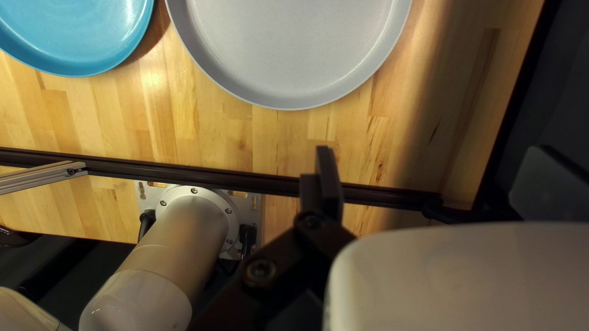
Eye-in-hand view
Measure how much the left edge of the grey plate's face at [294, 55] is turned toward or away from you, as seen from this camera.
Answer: 6° away
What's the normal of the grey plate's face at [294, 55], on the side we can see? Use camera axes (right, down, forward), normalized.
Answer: (-0.11, 0.44, -0.89)
